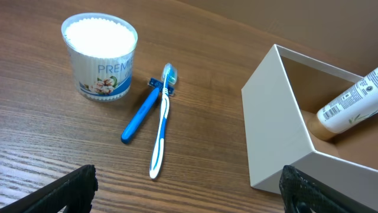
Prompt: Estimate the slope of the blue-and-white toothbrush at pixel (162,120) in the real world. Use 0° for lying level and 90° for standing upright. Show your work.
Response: Ends: upper (170,63); lower (154,179)
Axis, lower to upper (right, down, forward): [0.04, -0.80, 0.60]
Up: [0.29, -0.62, -0.73]
Result: 4 degrees

